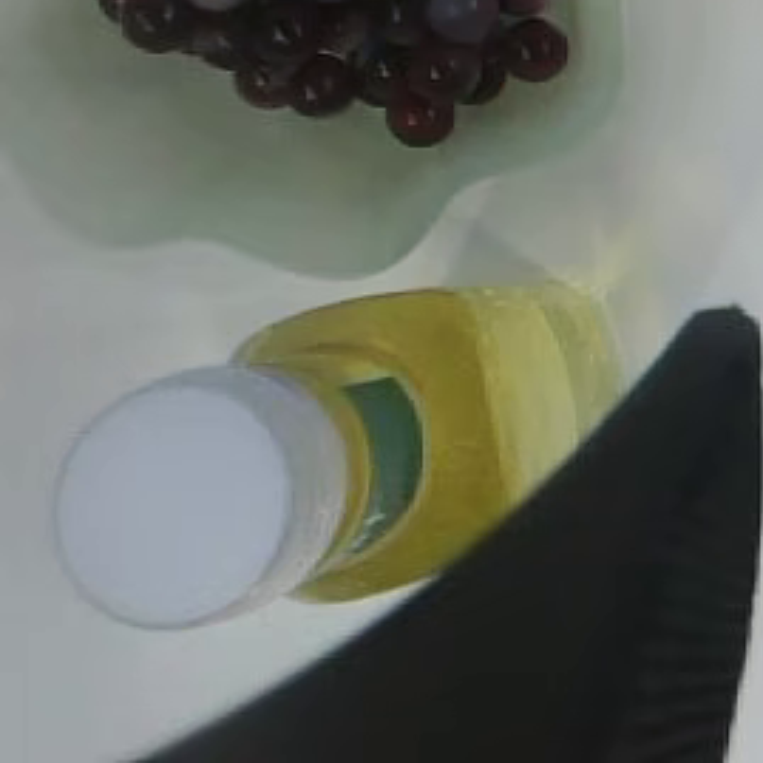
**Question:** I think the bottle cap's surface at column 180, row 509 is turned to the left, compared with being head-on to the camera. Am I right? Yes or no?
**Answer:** yes

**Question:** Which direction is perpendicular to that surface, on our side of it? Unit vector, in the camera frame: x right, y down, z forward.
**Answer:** (-0.31, 0.05, -0.95)

